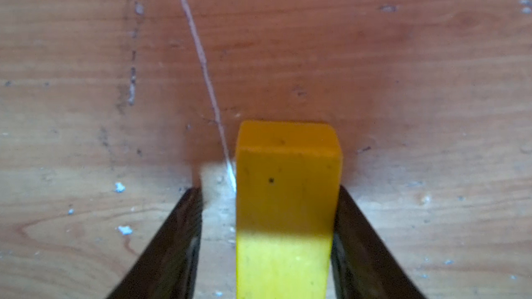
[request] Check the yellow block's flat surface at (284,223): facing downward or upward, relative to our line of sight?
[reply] Downward.
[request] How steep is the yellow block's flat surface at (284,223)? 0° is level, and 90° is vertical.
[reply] 1 deg.
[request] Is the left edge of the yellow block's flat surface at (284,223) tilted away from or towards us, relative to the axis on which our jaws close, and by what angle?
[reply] Away from us by 1 deg.
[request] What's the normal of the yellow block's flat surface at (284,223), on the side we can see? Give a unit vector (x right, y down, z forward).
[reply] (-0.04, 0.58, -0.82)
